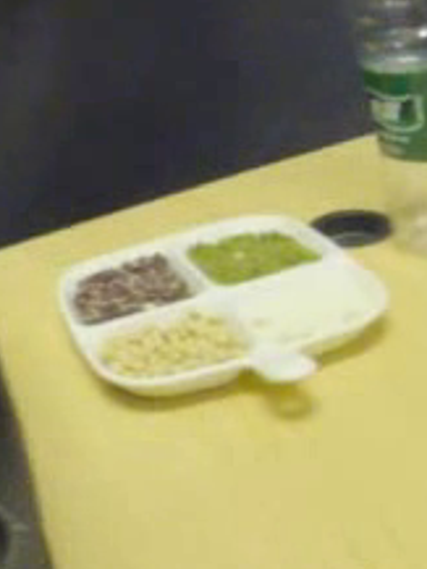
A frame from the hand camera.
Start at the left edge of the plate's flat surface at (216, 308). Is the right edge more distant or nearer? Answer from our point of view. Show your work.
Normal (right, down, forward): x=-0.14, y=-0.86, z=-0.49
Result: Nearer

